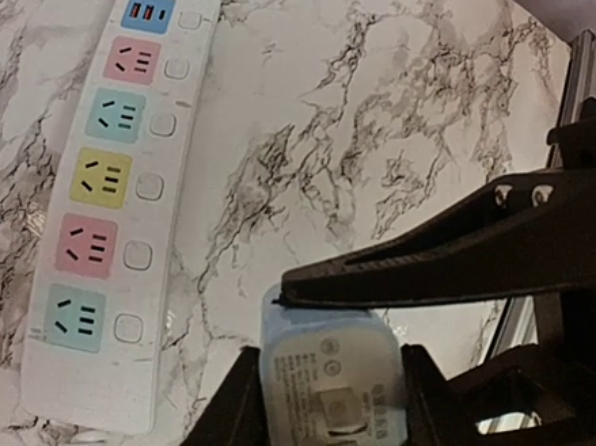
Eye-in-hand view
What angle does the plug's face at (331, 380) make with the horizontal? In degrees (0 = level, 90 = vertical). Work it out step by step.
Normal (right, down, forward): x=0.03, y=-0.03, z=-1.00
Up: x=0.24, y=-0.23, z=-0.94
Result: 17°
